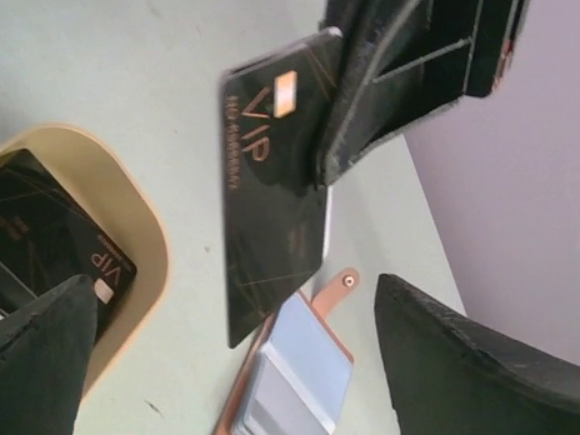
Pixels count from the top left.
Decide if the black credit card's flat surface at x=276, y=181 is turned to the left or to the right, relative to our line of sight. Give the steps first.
Normal (right, down, forward): x=0.80, y=0.31, z=-0.51
Result: Right.
